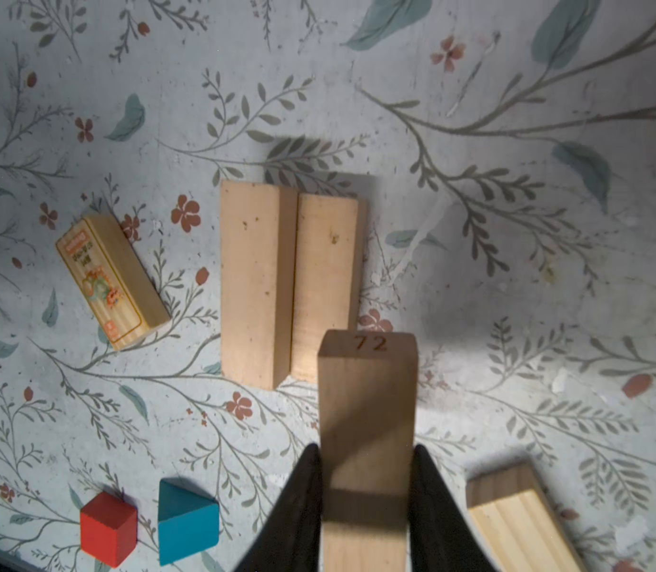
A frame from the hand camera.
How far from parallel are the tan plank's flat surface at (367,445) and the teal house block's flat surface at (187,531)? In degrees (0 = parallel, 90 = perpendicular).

34 degrees

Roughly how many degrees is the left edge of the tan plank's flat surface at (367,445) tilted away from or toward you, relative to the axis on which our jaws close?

Away by 5 degrees

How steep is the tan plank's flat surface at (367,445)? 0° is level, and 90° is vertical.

10 degrees

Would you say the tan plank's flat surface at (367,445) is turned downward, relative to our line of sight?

Yep

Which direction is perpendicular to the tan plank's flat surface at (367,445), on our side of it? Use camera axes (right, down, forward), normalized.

(-0.19, 0.27, -0.94)

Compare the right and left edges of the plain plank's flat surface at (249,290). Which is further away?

Left

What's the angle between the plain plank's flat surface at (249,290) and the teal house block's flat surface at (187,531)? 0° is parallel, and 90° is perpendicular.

44 degrees

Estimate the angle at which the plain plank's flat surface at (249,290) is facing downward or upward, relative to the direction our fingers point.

Up by 15 degrees

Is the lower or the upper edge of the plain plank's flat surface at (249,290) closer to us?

Upper

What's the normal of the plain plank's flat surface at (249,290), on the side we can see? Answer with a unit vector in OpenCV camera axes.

(-0.37, 0.21, -0.91)

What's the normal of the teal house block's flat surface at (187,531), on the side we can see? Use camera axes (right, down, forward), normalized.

(0.39, 0.26, -0.88)

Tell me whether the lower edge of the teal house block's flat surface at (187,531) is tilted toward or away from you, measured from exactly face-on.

Away

